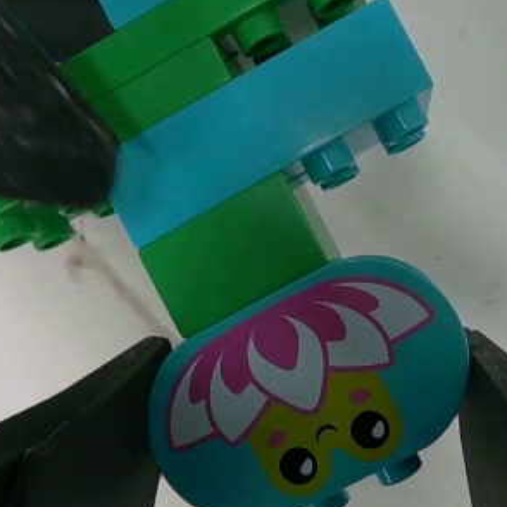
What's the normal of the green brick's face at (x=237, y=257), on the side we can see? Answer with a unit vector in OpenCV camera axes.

(-0.19, 0.07, -0.98)

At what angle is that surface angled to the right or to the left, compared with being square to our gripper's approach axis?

5° to the left

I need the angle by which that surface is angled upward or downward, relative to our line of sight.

5° downward

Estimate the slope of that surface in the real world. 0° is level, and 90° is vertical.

20°

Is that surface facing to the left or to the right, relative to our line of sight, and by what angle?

12° to the left

